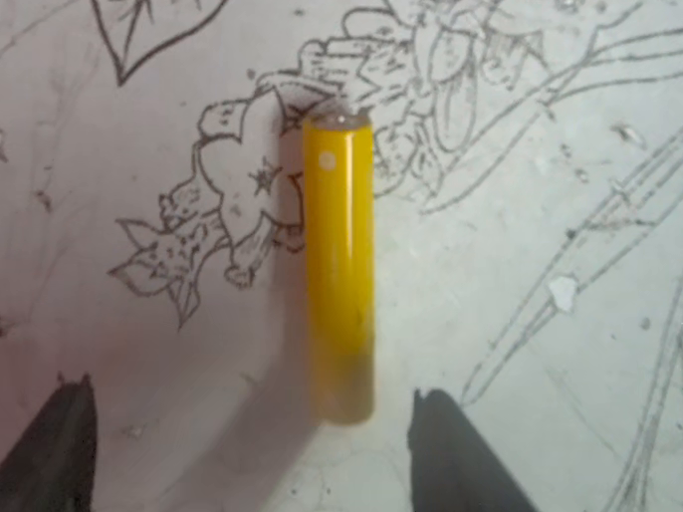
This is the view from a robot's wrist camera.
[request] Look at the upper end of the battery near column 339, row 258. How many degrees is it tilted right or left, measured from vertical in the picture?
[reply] 1° left
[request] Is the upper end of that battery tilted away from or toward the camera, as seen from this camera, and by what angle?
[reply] 28° toward
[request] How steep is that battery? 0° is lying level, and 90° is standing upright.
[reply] 3°
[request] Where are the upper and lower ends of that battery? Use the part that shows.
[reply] column 336, row 111 and column 342, row 423
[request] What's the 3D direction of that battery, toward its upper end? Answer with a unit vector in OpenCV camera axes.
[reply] (0.00, -0.89, -0.45)
